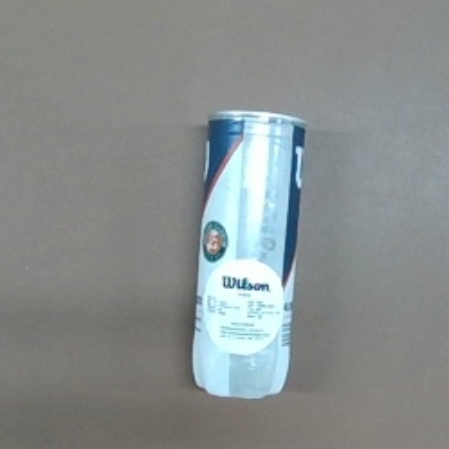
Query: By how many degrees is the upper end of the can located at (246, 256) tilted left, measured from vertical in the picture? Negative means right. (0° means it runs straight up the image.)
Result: -3
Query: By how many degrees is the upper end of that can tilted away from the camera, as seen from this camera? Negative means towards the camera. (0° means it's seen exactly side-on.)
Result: -4
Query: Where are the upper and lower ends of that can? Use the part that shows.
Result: (254, 112) and (239, 397)
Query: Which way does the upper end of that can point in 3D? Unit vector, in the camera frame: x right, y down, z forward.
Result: x=0.05, y=-1.00, z=-0.02
